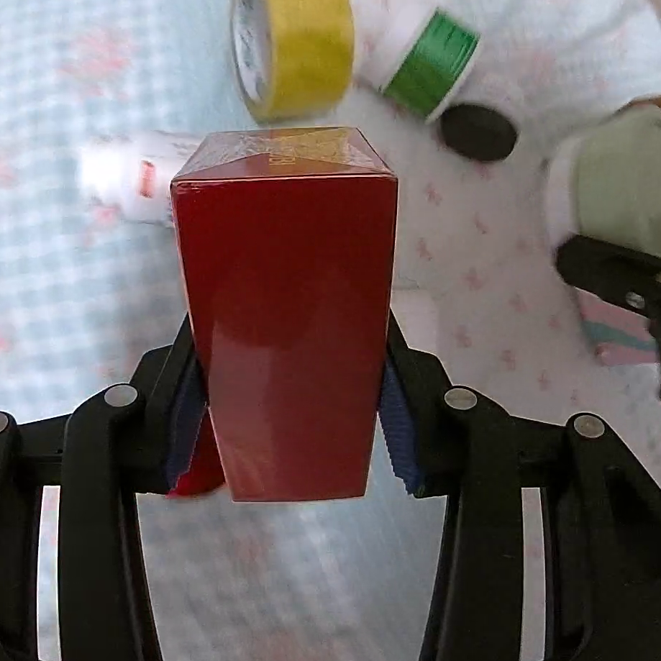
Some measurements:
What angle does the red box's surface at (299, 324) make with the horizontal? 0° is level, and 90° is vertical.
37°

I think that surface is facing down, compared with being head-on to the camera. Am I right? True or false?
true

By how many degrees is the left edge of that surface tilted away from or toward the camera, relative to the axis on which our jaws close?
away by 1°

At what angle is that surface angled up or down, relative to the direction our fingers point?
down by 3°

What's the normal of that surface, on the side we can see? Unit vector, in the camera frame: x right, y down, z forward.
x=0.06, y=0.56, z=-0.83

